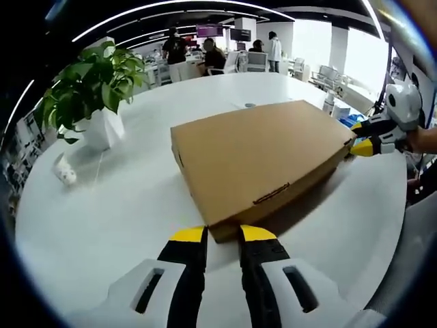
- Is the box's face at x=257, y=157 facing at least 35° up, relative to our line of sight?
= yes
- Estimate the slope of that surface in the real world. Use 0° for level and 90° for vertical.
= 2°
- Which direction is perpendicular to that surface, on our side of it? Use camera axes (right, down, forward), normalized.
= x=-0.05, y=-0.68, z=-0.73
